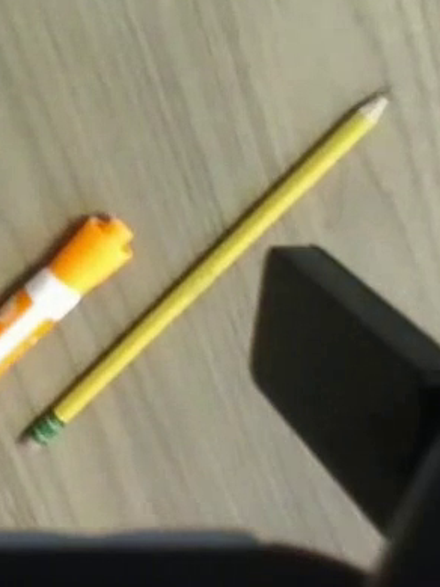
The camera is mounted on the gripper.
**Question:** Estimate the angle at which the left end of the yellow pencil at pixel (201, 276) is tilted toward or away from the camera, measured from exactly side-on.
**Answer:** 13 deg away from the camera

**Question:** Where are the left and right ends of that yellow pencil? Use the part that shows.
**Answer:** (31, 442) and (385, 96)

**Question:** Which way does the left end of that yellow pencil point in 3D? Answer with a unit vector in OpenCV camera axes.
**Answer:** (-0.68, 0.70, 0.21)

